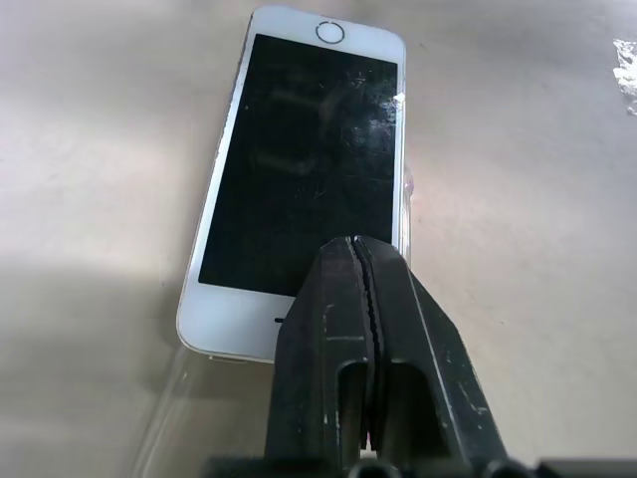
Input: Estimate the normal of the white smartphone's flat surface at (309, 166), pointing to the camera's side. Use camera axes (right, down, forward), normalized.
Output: x=0.16, y=-0.38, z=-0.91
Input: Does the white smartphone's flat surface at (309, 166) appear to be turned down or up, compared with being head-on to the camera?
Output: Up
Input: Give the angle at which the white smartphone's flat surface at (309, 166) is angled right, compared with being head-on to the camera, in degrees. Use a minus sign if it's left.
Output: 10
